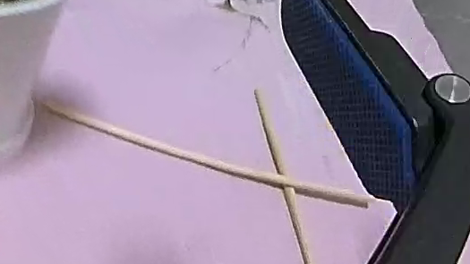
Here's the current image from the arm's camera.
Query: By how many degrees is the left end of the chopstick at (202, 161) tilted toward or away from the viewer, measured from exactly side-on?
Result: 12° toward the viewer
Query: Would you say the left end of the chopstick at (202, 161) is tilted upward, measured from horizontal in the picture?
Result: Yep
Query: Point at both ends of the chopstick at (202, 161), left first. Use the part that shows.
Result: (38, 101) and (371, 201)
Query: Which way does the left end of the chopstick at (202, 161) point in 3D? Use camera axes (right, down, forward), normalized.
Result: [-0.92, -0.32, -0.22]
